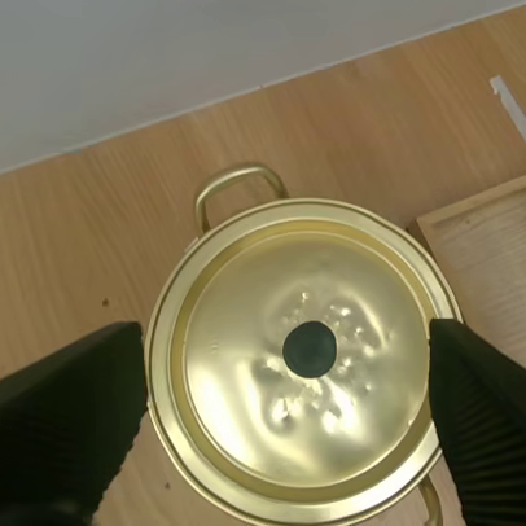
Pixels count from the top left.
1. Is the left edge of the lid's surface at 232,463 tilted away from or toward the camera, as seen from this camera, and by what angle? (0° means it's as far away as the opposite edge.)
Away by 7 degrees
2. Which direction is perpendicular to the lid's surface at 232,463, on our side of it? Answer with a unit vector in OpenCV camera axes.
x=-0.07, y=-0.22, z=-0.97
